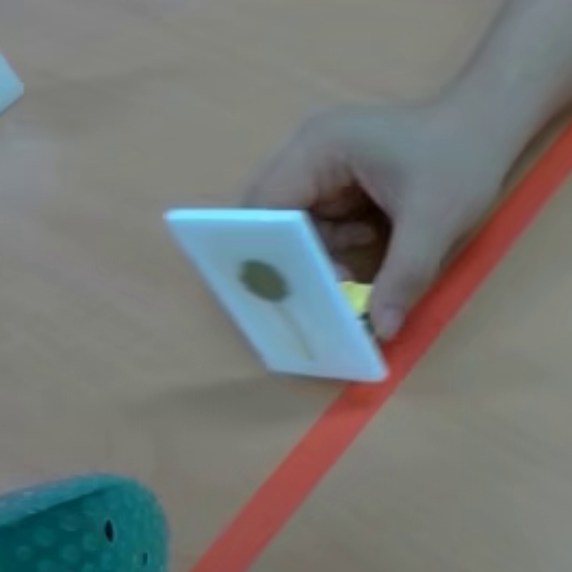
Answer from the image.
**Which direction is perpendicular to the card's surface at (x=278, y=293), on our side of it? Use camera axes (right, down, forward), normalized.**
x=-0.34, y=0.75, z=-0.56

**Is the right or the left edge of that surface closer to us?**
right

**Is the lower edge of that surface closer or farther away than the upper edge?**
farther away

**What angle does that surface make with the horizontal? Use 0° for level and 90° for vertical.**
89°

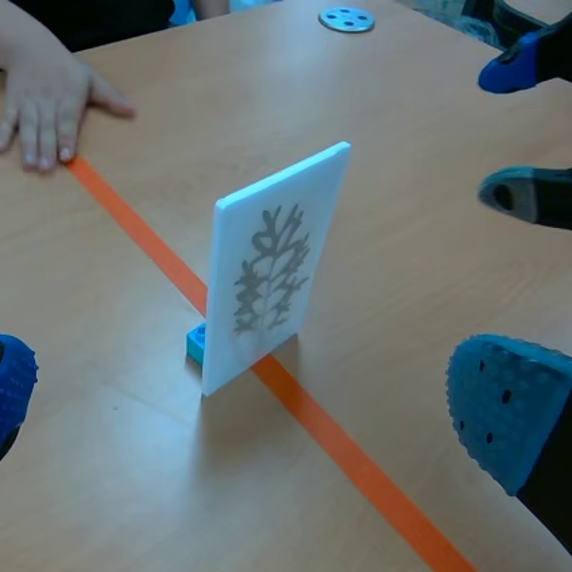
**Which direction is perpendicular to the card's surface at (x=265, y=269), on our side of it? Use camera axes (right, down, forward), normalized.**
x=0.70, y=0.57, z=-0.43

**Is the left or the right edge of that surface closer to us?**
left

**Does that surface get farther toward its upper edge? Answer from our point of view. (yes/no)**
no

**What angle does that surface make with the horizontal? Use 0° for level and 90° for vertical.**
87°

